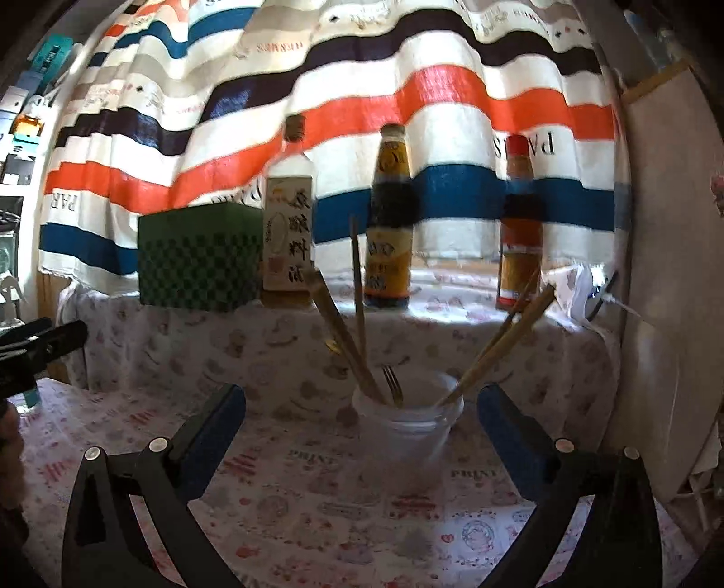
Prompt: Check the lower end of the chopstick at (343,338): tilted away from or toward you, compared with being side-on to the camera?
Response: away from me

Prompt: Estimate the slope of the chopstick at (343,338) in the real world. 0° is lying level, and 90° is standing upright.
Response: 53°

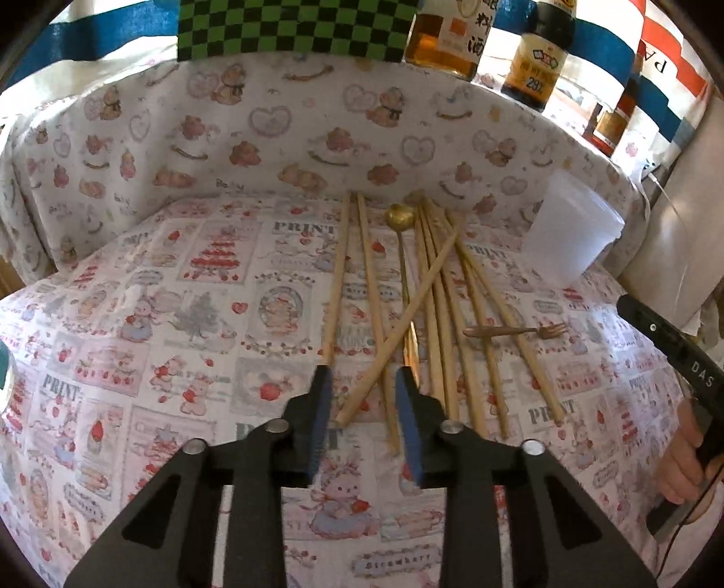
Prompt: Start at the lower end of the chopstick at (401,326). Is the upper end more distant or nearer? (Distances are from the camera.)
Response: more distant

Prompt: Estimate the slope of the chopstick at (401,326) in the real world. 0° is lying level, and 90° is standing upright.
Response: 1°

